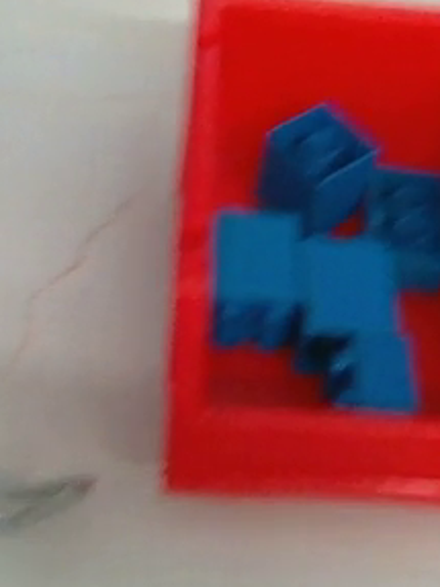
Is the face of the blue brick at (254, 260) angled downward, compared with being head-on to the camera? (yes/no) No
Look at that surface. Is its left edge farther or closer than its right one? Closer
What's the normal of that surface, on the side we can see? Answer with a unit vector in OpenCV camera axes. [0.14, -0.58, -0.80]
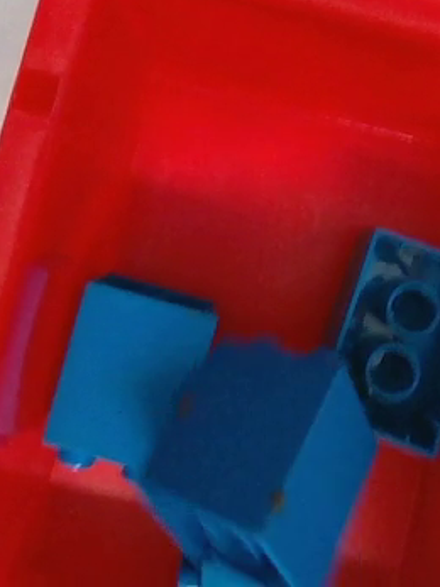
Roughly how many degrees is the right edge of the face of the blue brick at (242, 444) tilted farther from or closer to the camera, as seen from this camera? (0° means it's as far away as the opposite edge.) Closer by 25°
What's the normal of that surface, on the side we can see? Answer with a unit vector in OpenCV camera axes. [-0.39, -0.63, -0.67]
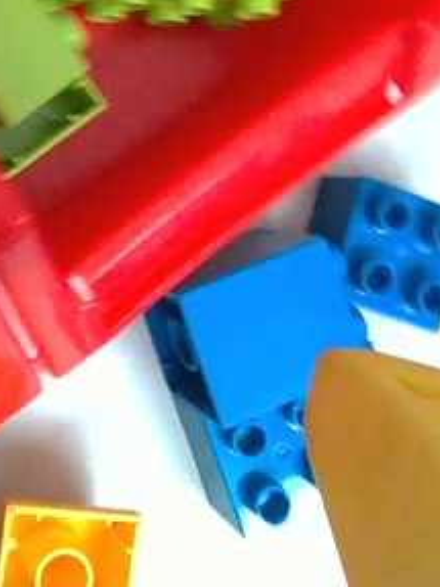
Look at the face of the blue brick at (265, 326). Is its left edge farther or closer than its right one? Closer
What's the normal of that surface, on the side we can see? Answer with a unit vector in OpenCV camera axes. [0.44, 0.15, -0.89]
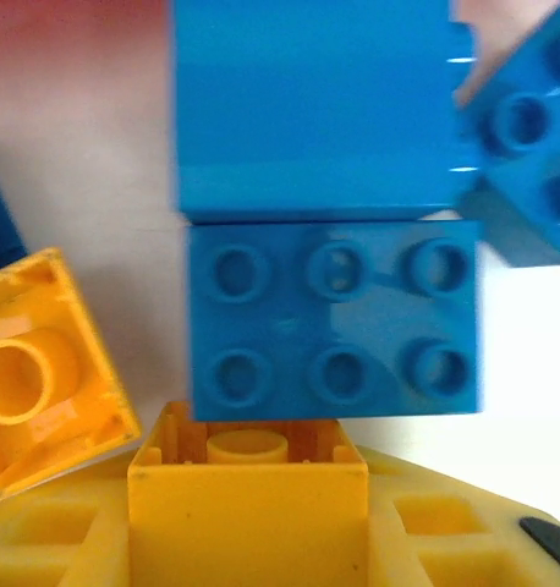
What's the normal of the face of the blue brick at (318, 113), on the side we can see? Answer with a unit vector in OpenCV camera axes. [0.08, 0.07, -0.99]
